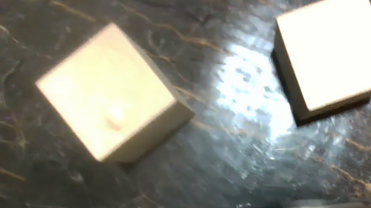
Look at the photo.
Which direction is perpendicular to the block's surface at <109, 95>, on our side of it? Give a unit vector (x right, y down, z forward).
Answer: [-0.18, -0.15, -0.97]
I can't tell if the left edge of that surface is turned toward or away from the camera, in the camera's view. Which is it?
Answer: Away
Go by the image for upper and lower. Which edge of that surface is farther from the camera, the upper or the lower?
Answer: Upper
